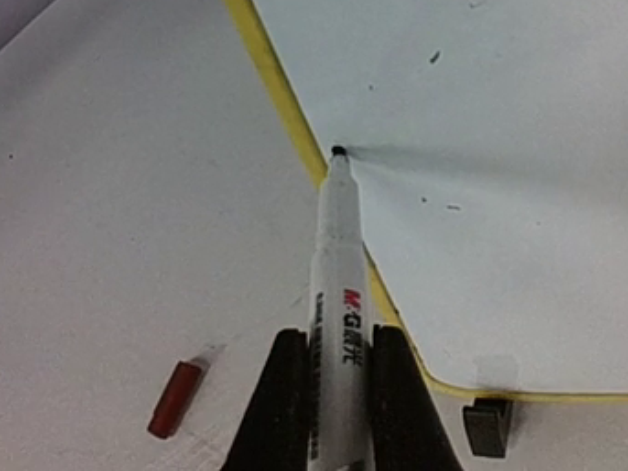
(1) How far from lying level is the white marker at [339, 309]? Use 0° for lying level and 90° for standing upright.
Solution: 27°
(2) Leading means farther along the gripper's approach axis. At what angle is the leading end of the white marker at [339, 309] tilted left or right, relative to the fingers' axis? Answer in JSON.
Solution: {"direction": "none", "degrees": 0}
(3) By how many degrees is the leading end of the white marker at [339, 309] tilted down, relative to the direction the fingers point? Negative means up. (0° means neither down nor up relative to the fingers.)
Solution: 4
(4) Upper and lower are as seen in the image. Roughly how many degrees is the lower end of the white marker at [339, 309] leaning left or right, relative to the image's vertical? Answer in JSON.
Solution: {"direction": "none", "degrees": 0}
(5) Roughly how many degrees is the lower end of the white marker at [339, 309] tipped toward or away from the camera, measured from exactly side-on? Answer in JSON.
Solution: {"direction": "toward", "degrees": 46}
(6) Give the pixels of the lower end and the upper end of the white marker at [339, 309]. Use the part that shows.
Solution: [339, 470] and [340, 149]
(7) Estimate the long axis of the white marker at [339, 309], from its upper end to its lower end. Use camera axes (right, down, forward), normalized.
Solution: [-0.04, 0.65, -0.76]
